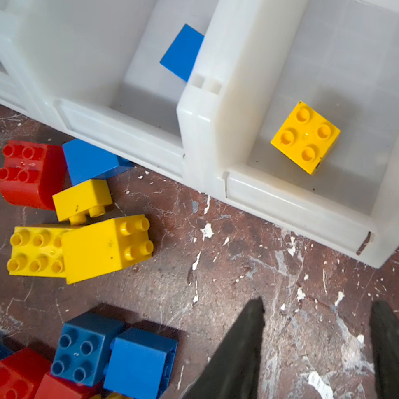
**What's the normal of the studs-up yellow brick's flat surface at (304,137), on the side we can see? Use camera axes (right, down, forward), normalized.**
[-0.39, 0.05, -0.92]

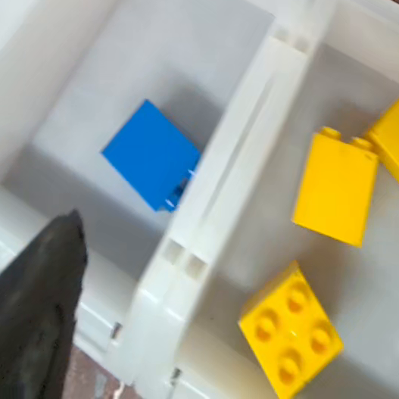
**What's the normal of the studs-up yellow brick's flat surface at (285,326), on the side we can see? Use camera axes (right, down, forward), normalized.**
[-0.13, 0.00, -0.99]

